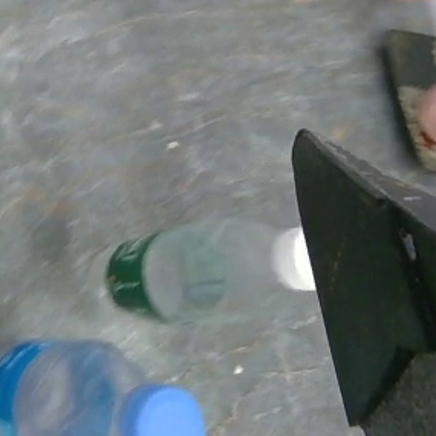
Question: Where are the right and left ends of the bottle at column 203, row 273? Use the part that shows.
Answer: column 312, row 266 and column 97, row 279

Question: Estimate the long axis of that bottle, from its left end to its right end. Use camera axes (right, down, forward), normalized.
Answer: (0.73, -0.12, -0.67)

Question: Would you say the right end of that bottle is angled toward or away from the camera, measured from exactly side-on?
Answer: Toward.

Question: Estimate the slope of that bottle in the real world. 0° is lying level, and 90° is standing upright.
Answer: 79°.

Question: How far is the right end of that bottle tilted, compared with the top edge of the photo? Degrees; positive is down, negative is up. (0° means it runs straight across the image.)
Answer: -3

